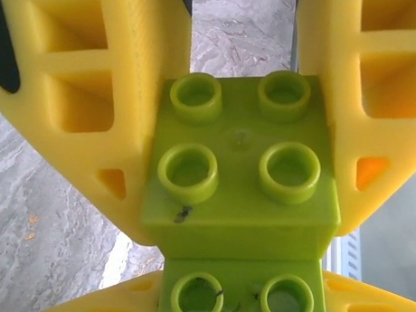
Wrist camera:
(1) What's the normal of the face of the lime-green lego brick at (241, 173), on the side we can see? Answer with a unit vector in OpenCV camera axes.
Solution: (-0.12, -0.48, -0.87)
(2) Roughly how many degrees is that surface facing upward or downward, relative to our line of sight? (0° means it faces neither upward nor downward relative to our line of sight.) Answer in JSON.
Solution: {"direction": "up", "degrees": 26}
